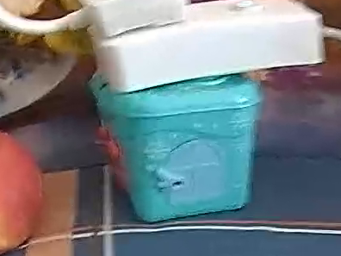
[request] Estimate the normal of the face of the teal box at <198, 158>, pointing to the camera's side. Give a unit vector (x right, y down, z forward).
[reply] (0.29, 0.44, -0.85)
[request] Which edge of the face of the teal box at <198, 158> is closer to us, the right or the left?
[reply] Left
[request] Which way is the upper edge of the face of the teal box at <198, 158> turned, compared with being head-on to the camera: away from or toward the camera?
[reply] Toward
